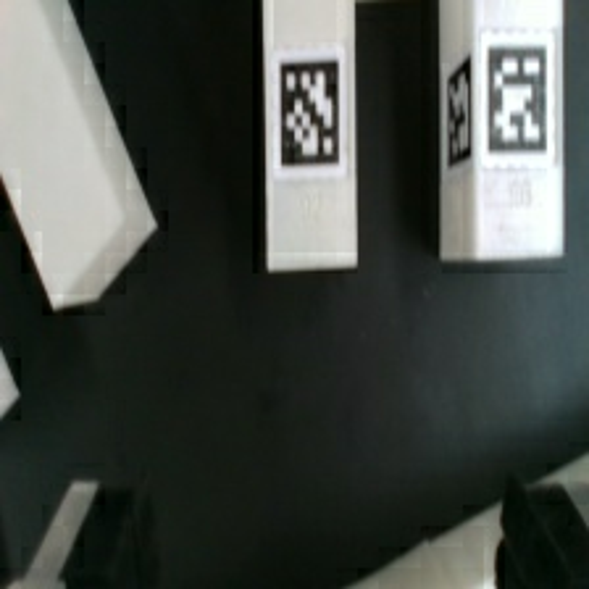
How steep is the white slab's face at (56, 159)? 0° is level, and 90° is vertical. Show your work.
Normal (right, down, forward): x=-0.02, y=0.00, z=-1.00
Up: x=-0.02, y=0.03, z=-1.00
Result: 2 deg.
